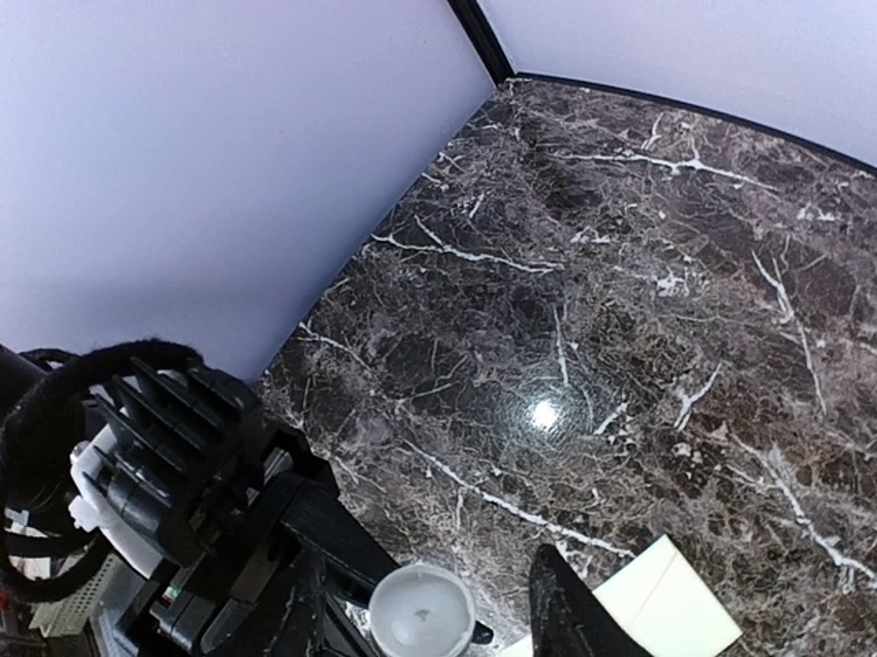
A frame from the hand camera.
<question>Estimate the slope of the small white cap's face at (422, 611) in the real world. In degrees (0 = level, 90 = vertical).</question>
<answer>33 degrees</answer>
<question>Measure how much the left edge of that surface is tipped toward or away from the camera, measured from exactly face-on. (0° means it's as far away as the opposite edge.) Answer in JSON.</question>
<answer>{"direction": "toward", "degrees": 2}</answer>
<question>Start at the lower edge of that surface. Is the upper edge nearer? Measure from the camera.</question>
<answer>no</answer>
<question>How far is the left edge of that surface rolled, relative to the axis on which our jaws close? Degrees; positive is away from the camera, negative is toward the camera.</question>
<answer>-3</answer>
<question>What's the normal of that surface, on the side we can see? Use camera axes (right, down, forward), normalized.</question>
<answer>[0.06, -0.69, -0.72]</answer>
